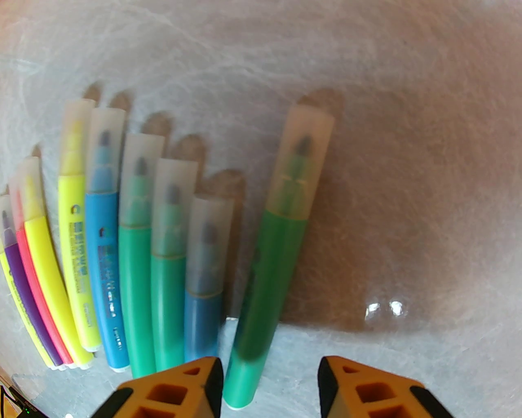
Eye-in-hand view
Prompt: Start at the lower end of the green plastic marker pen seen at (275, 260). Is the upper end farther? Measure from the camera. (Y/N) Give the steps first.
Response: Ends: upper (313, 107); lower (233, 408)
Axis, lower to upper (right, down, forward): (0.24, -0.97, -0.08)
Result: N

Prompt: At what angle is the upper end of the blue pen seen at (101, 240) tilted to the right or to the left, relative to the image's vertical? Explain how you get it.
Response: Ends: upper (110, 108); lower (121, 372)
Result: 2° left

